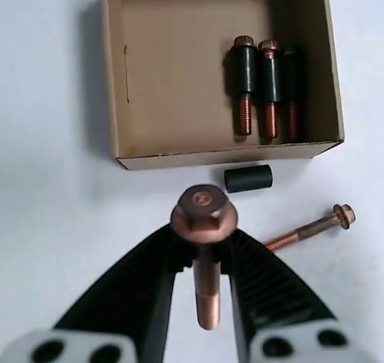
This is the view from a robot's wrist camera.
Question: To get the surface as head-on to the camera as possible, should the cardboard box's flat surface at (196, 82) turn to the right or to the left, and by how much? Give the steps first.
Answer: Normal (right, down, forward): (0.01, -0.14, -0.99)
Result: Turn it 2° to the left

